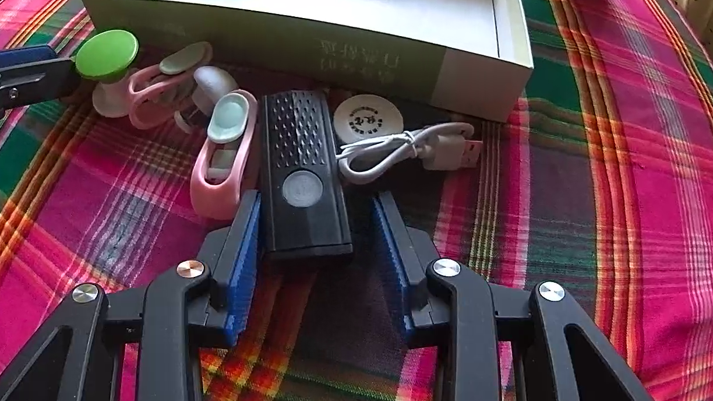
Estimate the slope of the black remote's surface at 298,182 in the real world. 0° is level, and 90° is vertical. 4°
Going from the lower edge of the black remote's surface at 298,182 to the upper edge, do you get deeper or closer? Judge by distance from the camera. deeper
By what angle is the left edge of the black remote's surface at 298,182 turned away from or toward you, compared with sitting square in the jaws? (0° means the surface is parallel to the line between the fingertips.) 5° away
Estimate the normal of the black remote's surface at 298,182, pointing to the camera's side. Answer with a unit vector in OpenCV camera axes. x=0.01, y=-0.45, z=-0.89
